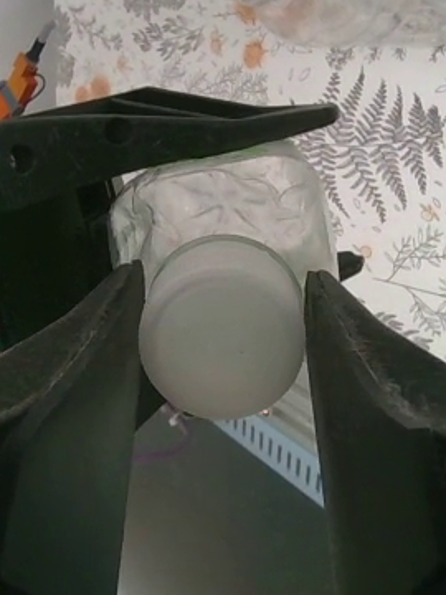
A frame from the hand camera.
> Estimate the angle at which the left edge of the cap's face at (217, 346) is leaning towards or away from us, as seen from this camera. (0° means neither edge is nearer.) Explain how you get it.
Normal (right, down, forward): x=-0.02, y=0.25, z=-0.97
Result: away by 2 degrees
